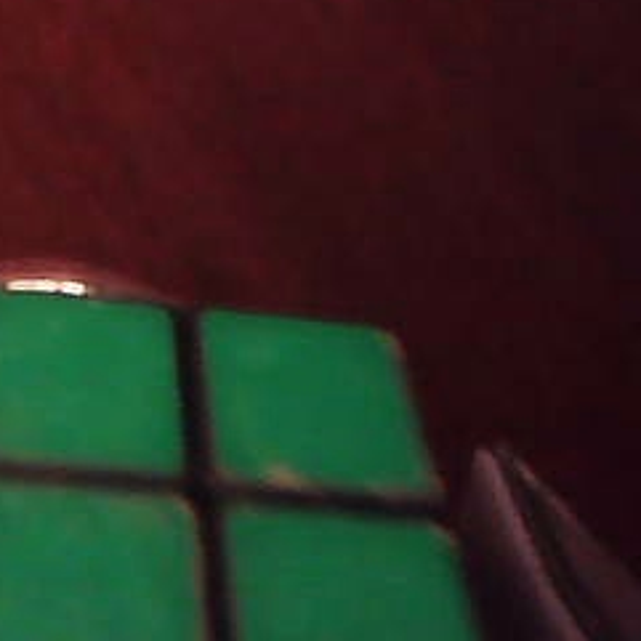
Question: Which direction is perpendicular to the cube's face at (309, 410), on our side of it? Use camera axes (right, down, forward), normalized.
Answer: x=0.26, y=-0.69, z=-0.68

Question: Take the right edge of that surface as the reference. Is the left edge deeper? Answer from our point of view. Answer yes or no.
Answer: No.

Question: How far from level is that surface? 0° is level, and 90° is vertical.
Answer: 50°.

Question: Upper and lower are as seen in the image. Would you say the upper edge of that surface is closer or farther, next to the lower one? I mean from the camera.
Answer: Farther.

